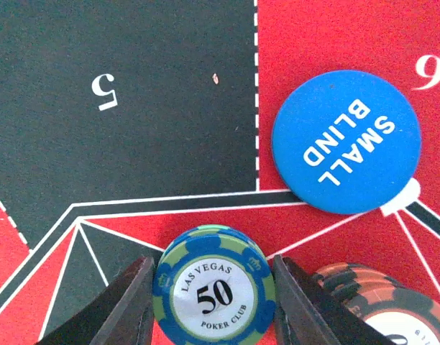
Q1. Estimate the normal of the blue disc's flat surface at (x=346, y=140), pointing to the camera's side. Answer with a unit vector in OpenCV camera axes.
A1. [-0.05, -0.04, -1.00]

